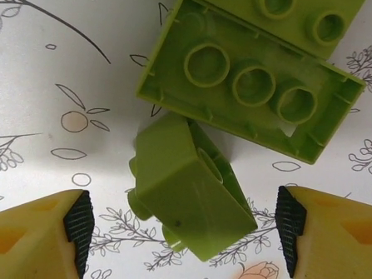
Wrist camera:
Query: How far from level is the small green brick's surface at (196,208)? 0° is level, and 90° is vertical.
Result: 2°
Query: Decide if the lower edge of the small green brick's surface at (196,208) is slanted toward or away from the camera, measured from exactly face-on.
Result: Away from the camera
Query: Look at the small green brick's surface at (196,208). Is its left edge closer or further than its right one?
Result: Closer
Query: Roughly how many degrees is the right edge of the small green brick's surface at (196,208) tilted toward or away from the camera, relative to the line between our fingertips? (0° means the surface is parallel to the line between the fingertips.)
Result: Away from the camera by 8°
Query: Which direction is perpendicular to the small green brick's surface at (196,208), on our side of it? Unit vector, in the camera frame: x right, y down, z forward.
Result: x=0.16, y=0.48, z=-0.86
